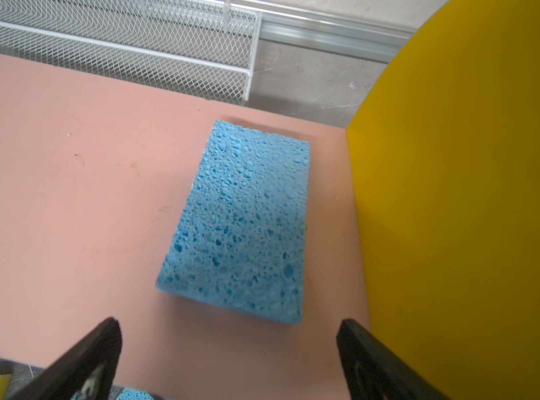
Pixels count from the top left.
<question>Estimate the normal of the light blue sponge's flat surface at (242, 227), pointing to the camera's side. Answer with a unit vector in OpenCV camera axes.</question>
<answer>[0.24, -0.51, -0.82]</answer>
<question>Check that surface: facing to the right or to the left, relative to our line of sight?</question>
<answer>to the right</answer>
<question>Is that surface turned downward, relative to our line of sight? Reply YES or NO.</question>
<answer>NO</answer>
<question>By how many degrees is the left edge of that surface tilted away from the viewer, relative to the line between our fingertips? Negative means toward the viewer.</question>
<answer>-5</answer>
